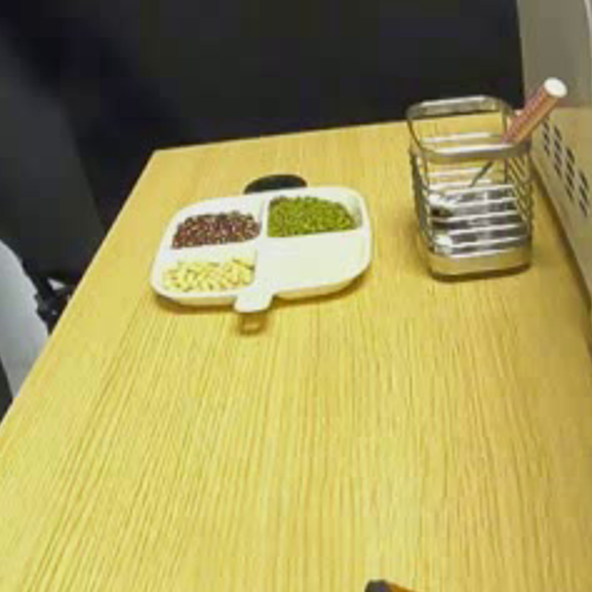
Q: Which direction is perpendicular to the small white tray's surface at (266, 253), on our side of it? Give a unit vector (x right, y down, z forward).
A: [-0.10, -0.82, -0.57]
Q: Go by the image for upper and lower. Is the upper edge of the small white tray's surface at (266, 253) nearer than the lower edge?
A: no
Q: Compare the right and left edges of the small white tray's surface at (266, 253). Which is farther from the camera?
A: left
